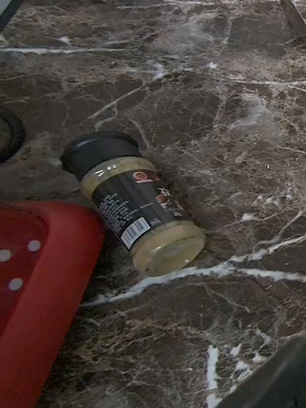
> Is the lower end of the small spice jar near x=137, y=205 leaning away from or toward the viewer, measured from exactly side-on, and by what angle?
Toward the viewer by 35 degrees.
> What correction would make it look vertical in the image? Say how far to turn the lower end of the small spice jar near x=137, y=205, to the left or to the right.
Turn it to the left by 34 degrees.
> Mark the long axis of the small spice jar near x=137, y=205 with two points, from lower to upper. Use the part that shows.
x=180, y=268 and x=89, y=134
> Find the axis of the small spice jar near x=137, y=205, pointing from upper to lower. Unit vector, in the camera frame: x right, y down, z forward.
x=0.41, y=0.73, z=-0.55
